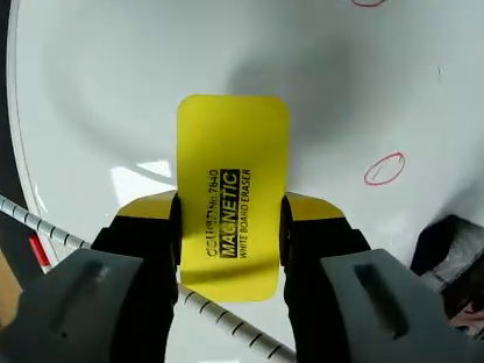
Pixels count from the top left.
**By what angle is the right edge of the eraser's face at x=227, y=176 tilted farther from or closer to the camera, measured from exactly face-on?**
4 degrees farther from the camera

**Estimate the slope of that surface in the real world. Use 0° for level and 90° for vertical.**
8 degrees

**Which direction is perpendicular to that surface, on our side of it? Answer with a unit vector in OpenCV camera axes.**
[0.12, 0.16, -0.98]

